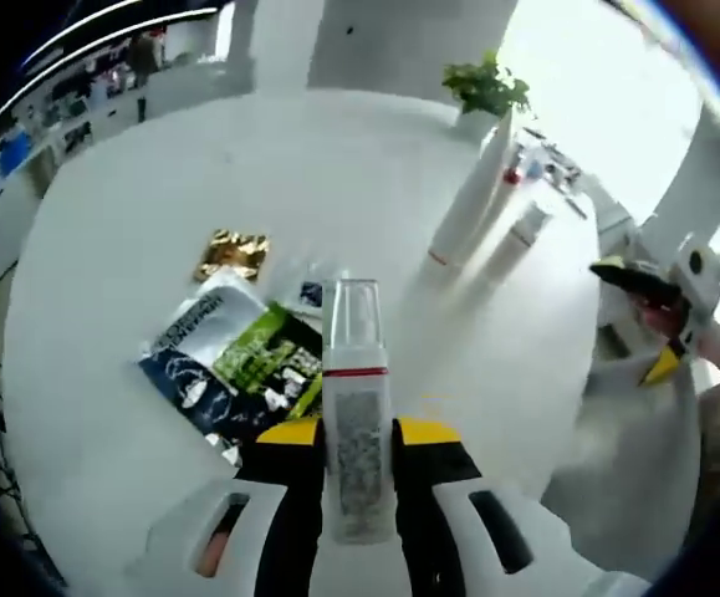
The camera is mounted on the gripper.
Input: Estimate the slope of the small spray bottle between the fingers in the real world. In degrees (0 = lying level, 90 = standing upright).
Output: 14°
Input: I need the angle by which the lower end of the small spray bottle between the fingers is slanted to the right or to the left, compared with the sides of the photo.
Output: 3° right
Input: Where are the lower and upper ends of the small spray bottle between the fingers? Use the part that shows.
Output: <363, 543> and <349, 279>
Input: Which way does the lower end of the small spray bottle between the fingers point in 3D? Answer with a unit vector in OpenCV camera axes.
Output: x=0.06, y=0.93, z=-0.36
